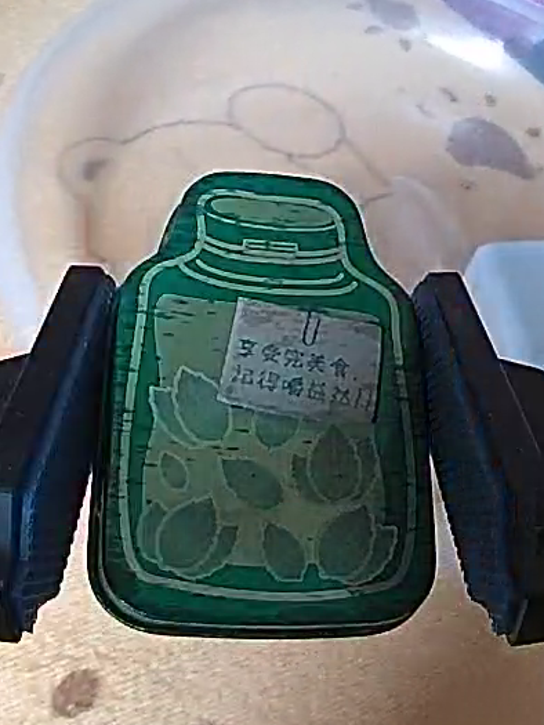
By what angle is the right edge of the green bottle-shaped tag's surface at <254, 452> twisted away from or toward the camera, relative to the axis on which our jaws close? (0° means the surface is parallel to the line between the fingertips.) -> Away by 6°.
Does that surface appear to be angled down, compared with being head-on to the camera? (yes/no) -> No.
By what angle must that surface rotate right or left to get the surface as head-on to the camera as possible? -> Turn it left by 6°.
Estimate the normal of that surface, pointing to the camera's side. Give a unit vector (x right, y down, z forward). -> (0.12, -0.37, -0.92)
